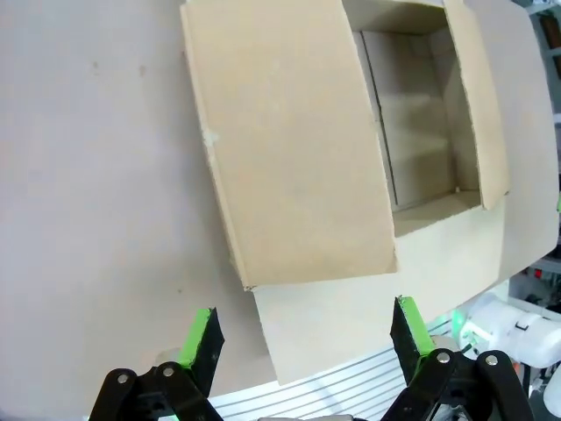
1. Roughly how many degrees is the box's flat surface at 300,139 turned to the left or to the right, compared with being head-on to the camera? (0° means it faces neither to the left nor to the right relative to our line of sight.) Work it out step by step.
Normal (right, down, forward): x=-0.30, y=0.22, z=-0.93
Result: 14° left
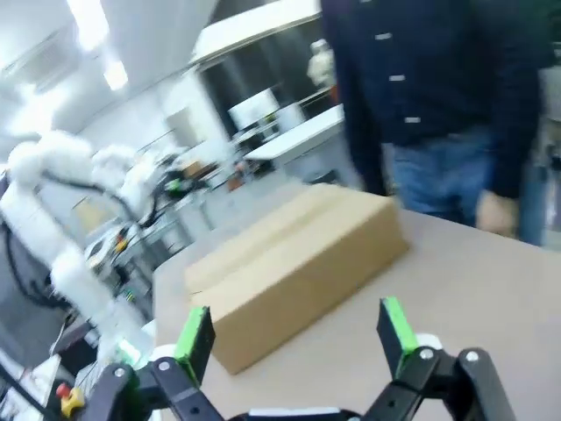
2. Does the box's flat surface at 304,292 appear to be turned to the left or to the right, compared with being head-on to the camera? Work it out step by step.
Normal (right, down, forward): x=0.38, y=0.19, z=-0.90
Result: right
